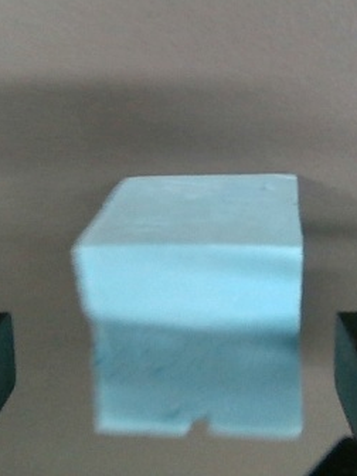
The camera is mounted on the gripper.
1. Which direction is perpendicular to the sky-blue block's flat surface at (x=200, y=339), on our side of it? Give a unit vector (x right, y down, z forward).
(-0.12, 0.40, -0.91)
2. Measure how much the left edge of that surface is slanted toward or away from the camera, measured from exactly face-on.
5 degrees away
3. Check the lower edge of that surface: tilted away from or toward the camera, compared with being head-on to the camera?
away
